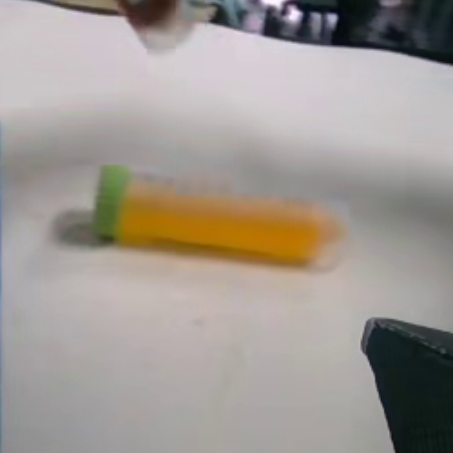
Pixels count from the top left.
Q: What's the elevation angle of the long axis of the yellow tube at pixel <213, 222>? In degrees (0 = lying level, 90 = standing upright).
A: 3°.
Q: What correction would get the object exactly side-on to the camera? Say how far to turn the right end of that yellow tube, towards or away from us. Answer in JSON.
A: {"turn": "towards", "degrees": 7}
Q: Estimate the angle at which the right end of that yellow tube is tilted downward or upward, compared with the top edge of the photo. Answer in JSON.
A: {"direction": "down", "degrees": 10}
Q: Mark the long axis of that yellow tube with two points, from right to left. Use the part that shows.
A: <338, 243> and <95, 202>
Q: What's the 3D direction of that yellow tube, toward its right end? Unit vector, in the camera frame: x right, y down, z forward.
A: (0.97, 0.18, 0.14)
